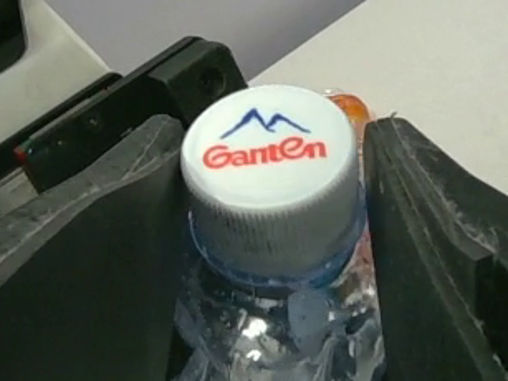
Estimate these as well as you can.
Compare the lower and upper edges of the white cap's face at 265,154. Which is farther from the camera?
upper

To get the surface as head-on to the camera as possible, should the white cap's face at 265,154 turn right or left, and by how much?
turn it 11 deg right

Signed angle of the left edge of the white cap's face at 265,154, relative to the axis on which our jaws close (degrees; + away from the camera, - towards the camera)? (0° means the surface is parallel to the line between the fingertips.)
8

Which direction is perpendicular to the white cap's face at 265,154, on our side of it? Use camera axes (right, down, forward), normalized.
x=-0.17, y=-0.54, z=-0.82

